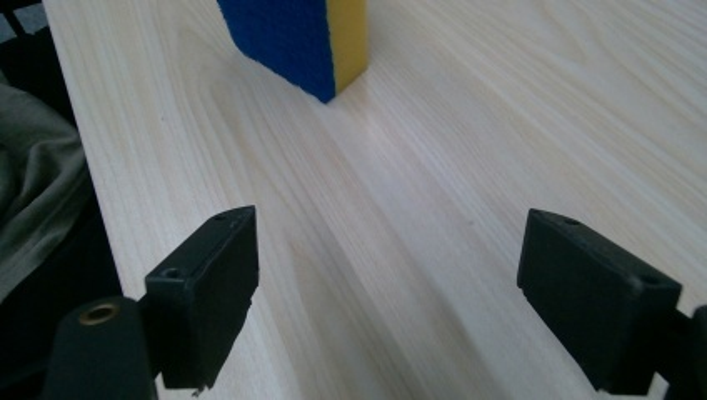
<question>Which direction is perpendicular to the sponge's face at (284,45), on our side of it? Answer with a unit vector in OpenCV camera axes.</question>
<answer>[-0.61, 0.70, -0.38]</answer>
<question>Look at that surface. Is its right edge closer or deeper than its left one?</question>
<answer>Closer</answer>
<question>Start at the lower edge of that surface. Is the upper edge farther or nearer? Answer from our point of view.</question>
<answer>Nearer</answer>
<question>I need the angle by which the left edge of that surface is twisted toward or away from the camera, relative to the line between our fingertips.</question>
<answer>Away from the camera by 38°</answer>
